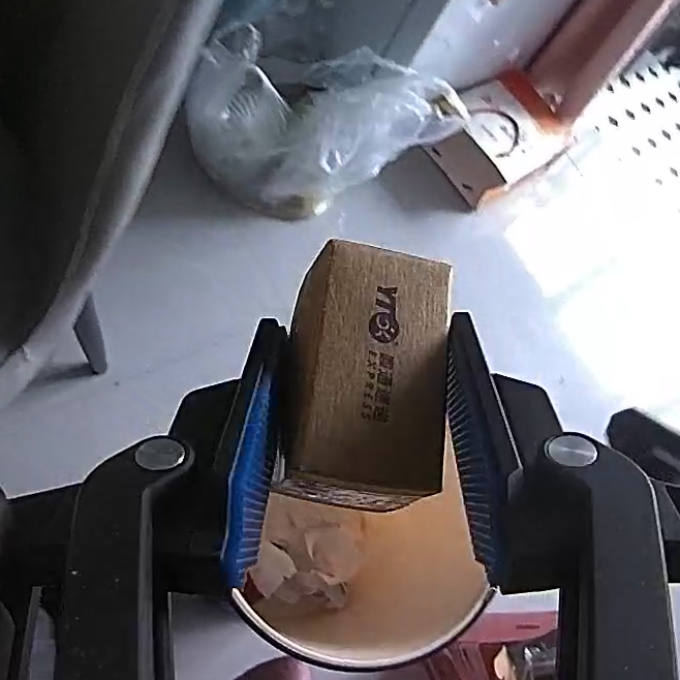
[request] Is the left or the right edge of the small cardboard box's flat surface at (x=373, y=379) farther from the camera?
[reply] the right edge
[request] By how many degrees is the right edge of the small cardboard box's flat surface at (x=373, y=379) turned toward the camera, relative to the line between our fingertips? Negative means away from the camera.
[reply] -15
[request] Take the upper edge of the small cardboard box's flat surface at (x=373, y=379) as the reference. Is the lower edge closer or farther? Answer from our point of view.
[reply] closer
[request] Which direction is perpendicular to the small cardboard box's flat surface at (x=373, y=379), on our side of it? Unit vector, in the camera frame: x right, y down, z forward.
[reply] x=0.25, y=-0.22, z=-0.94
